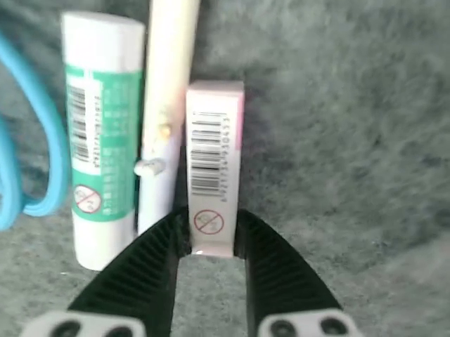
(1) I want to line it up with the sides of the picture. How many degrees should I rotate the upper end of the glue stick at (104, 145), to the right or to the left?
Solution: 0 degrees
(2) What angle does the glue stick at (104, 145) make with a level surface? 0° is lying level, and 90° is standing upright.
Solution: 1 degree
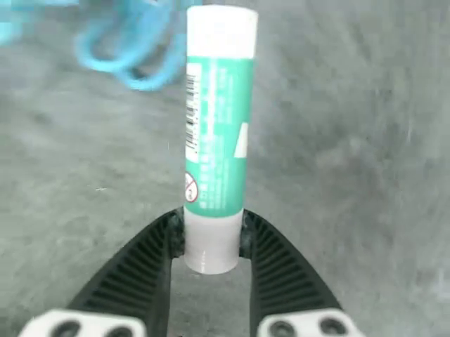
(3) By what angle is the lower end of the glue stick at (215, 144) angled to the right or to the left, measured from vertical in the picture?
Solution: left by 3 degrees
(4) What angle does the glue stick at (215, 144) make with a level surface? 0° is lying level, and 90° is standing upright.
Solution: 8 degrees
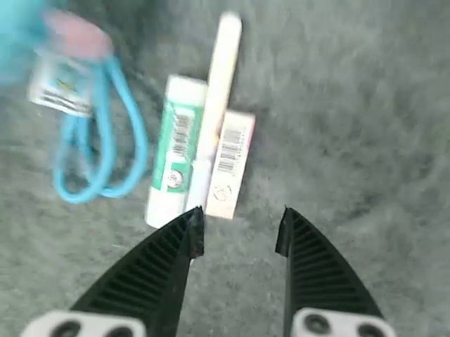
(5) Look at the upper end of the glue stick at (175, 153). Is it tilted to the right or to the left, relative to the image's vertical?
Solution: right
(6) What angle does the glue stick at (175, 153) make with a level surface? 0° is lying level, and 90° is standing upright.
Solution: 3 degrees
